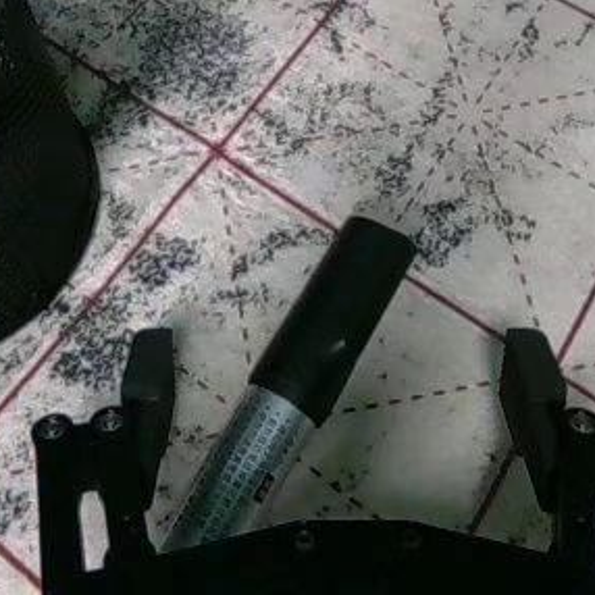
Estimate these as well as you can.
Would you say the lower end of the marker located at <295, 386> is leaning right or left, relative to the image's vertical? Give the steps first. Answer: Ends: lower <189, 566>; upper <389, 226>
Result: Left.
